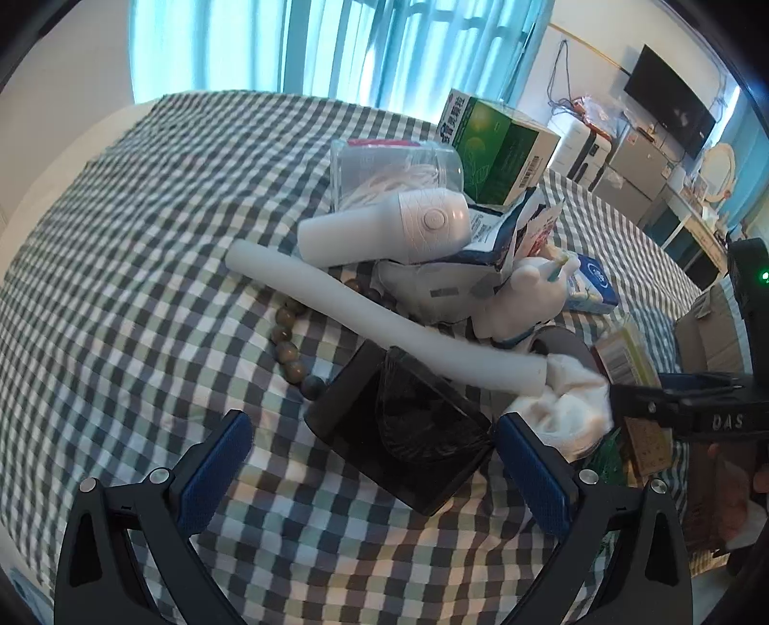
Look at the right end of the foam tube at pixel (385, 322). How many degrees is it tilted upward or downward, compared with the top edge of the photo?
down by 26 deg
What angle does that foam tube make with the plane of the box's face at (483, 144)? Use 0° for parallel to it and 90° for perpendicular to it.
37 deg
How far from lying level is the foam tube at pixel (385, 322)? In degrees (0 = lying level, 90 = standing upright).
8 deg
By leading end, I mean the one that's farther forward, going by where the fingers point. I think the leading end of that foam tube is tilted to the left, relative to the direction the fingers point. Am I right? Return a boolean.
true
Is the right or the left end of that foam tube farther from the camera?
left
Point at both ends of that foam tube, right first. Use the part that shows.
(539, 399) and (228, 249)
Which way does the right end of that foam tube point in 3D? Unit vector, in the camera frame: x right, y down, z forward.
(0.88, 0.41, -0.24)
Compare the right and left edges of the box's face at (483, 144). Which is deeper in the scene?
left
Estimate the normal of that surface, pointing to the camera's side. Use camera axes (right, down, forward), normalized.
(-0.90, 0.21, -0.39)
